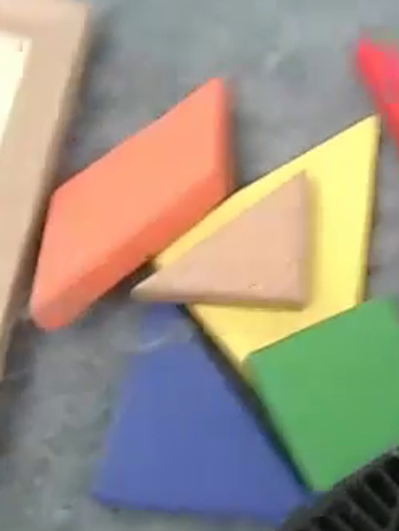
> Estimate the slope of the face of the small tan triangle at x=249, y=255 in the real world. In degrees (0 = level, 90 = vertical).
4 deg
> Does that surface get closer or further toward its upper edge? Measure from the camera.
further
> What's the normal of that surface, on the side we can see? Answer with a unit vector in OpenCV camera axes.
(-0.03, -0.34, -0.94)
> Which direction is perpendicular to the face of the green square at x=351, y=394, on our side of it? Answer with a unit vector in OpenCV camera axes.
(0.00, -0.29, -0.96)
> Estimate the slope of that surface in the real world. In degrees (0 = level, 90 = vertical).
6 deg
